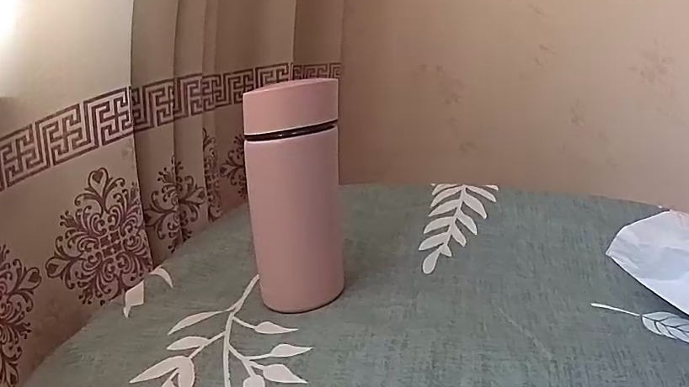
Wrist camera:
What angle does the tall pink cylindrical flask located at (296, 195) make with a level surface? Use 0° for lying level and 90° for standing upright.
89°.
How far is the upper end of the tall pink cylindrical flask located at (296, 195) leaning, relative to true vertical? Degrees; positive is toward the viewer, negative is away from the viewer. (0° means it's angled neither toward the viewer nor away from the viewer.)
0
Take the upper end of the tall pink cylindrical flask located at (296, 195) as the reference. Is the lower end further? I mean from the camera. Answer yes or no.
Yes.
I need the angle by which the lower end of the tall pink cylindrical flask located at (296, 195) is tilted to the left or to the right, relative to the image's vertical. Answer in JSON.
{"direction": "right", "degrees": 5}
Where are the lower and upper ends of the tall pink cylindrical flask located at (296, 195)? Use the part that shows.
(309, 311) and (291, 80)
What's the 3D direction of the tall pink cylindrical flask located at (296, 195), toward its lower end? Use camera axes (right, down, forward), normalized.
[0.08, 0.96, 0.26]
